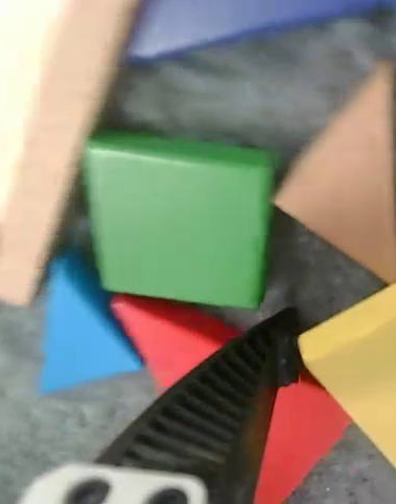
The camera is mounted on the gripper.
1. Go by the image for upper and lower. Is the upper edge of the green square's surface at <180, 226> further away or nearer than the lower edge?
nearer
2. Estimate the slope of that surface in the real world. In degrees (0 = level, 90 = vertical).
1 deg
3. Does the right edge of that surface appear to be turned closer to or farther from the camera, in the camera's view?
closer
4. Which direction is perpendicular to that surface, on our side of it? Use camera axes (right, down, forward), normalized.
x=-0.28, y=0.49, z=-0.82
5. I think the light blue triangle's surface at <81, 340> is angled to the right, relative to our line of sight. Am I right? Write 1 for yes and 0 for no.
0
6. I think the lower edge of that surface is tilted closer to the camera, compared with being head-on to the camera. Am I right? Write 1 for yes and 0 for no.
0
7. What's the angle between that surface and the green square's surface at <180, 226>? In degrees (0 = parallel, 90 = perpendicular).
4 deg
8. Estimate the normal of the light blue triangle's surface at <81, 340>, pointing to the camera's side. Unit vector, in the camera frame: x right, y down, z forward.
x=-0.22, y=0.54, z=-0.81
